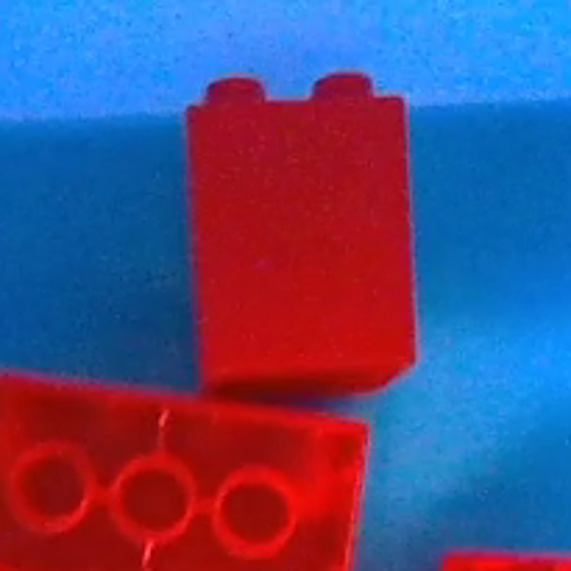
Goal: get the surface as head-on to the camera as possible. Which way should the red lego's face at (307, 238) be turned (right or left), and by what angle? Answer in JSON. {"turn": "left", "degrees": 8}
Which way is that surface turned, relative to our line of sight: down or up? up
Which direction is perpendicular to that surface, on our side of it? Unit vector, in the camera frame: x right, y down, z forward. (0.12, -0.21, -0.97)
